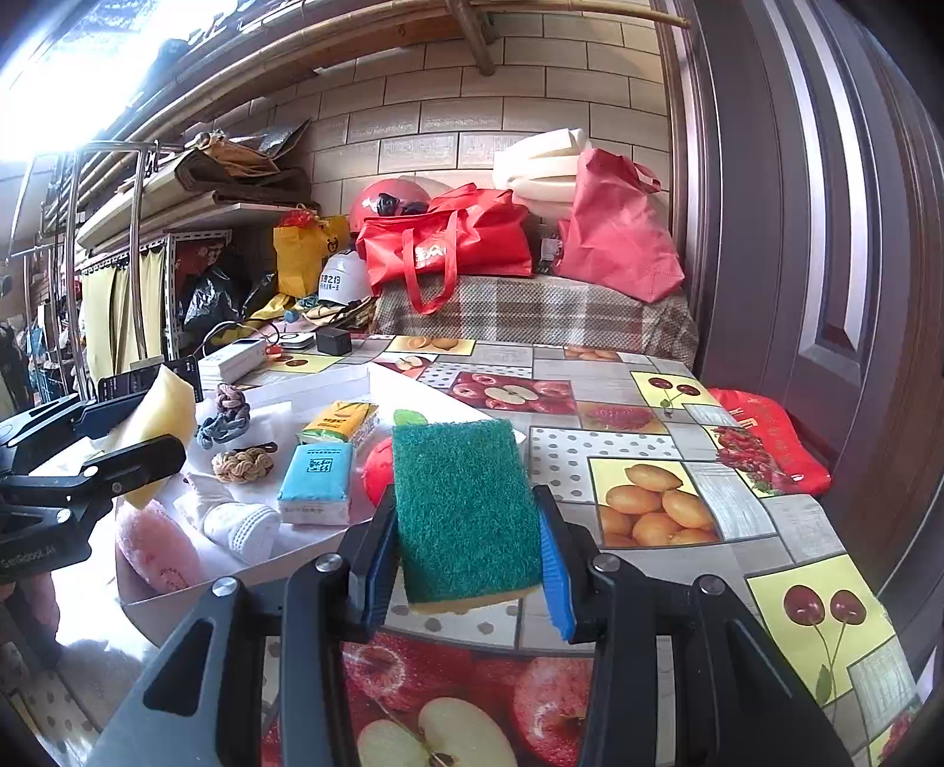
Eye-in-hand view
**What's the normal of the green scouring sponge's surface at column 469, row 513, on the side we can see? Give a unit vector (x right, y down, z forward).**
x=0.08, y=-0.65, z=-0.76

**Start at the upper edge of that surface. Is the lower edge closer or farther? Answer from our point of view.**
closer

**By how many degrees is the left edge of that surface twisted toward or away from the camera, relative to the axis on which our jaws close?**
toward the camera by 4°

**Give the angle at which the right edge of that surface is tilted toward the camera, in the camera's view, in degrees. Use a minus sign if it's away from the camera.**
-4

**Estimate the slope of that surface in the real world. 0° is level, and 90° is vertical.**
29°

